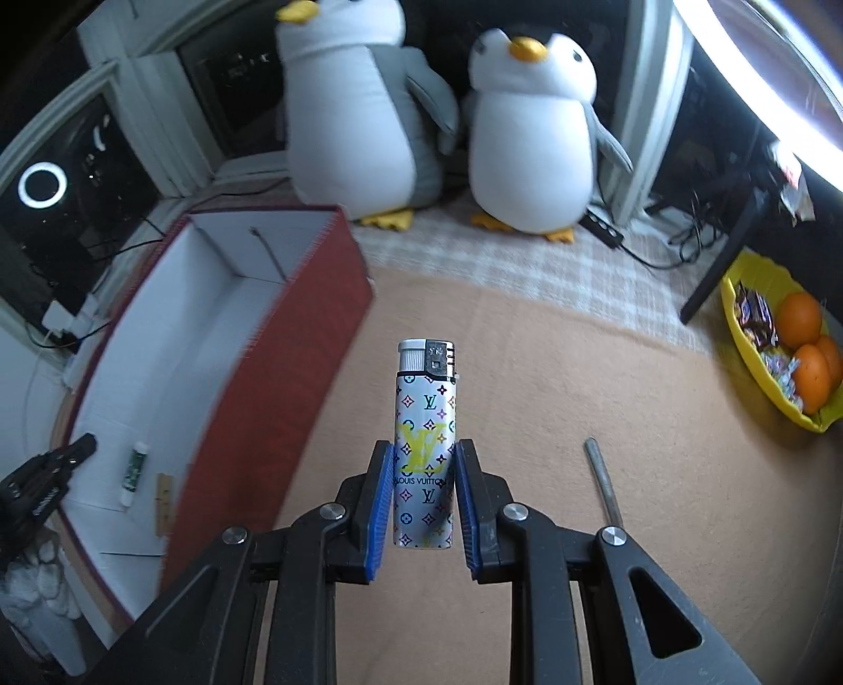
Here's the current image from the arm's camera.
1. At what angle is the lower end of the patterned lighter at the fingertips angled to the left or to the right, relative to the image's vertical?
3 deg to the left
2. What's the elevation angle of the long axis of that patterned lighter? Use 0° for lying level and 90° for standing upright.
15 deg
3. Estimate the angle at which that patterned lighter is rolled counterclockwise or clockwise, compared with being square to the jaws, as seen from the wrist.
3 deg clockwise
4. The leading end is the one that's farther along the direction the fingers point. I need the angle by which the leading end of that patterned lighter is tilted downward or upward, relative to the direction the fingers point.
65 deg upward
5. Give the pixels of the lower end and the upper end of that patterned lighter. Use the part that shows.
419,548 and 428,339
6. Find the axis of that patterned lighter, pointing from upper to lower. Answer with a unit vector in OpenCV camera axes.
x=-0.04, y=0.97, z=-0.25
